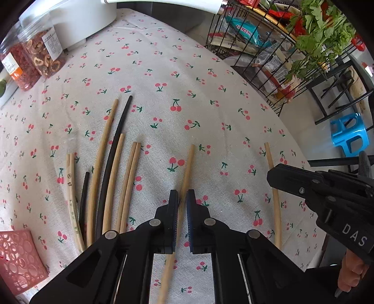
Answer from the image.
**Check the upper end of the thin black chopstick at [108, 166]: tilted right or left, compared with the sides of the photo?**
Right

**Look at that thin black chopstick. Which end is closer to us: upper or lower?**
Lower

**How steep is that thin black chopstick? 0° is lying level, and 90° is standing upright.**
1°

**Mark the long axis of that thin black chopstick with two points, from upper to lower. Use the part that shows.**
[131, 95] and [98, 240]

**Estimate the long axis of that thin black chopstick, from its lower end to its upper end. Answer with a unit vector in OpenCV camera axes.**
[0.12, -0.93, 0.34]

